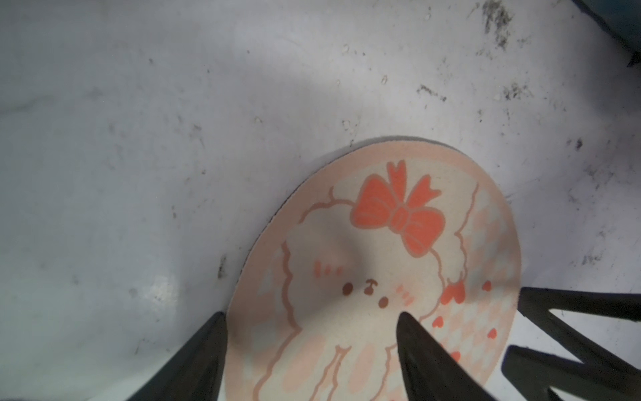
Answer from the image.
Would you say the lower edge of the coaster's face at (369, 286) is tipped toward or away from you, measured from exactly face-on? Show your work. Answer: Normal (right, down, forward): [0.31, 0.17, -0.94]
Result: away
